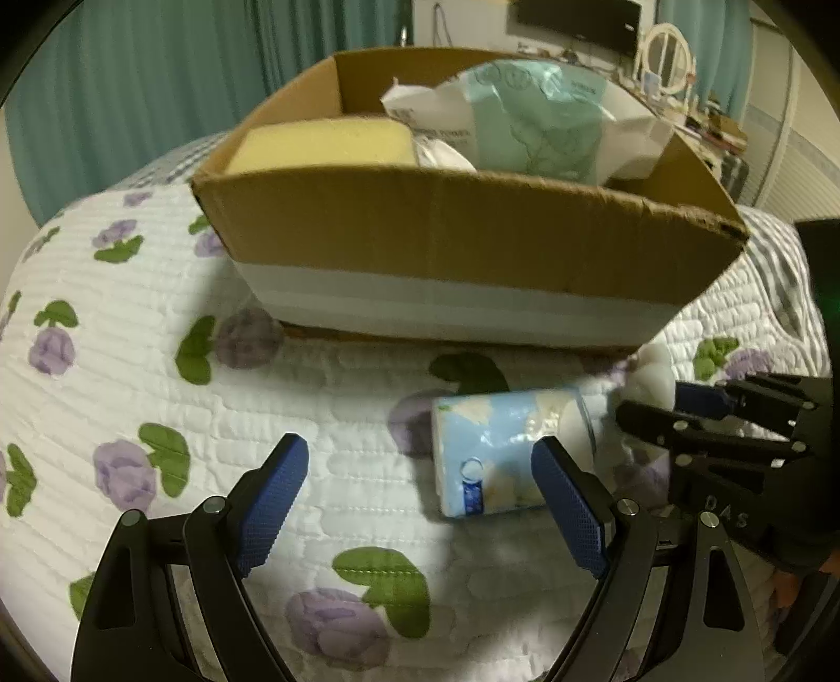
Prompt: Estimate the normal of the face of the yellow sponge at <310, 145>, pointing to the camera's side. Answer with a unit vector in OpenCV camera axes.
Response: (-0.08, -0.19, -0.98)

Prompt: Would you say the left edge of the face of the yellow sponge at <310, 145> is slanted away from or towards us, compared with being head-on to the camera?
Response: Away from us.

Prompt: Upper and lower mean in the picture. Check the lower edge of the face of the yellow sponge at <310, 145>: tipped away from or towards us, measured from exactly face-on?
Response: Towards us.

